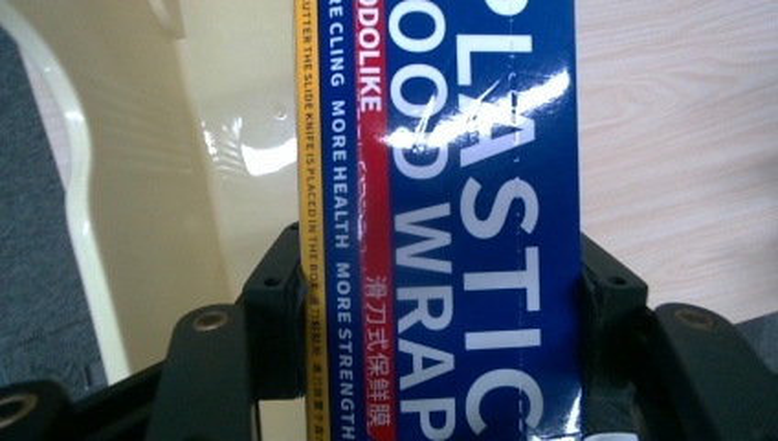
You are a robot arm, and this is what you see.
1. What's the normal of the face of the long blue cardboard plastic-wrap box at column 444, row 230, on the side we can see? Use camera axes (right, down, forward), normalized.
(0.04, 0.01, -1.00)
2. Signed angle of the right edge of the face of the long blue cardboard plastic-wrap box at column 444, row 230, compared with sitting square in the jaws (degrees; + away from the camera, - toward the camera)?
2
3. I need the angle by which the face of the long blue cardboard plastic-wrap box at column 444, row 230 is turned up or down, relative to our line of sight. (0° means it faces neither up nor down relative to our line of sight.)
2° down.
